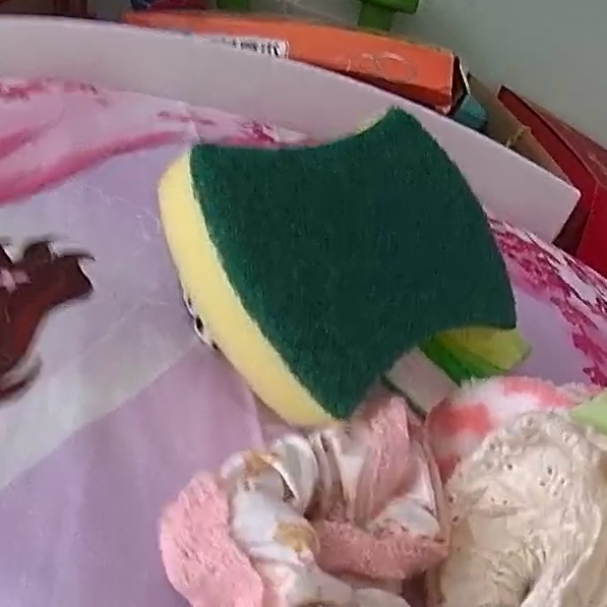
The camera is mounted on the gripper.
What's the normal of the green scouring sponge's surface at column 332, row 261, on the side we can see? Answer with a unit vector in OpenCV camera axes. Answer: x=0.47, y=-0.24, z=-0.85
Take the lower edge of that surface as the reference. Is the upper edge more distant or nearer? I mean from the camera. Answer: more distant
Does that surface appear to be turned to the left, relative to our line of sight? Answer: no
